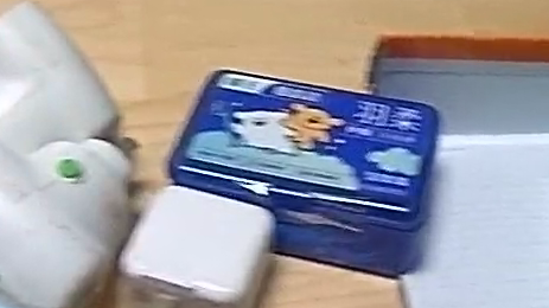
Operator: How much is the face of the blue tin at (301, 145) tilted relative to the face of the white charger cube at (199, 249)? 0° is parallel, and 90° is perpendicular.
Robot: 4°
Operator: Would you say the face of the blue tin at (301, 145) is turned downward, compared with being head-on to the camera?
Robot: no
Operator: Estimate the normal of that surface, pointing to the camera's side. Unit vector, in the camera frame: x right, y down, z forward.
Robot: [0.00, -0.71, -0.70]
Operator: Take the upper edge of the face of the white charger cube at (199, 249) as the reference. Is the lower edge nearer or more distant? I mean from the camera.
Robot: nearer
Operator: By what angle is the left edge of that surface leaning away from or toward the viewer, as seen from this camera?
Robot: 0°
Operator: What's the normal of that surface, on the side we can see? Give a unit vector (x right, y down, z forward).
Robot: [0.07, -0.71, -0.70]
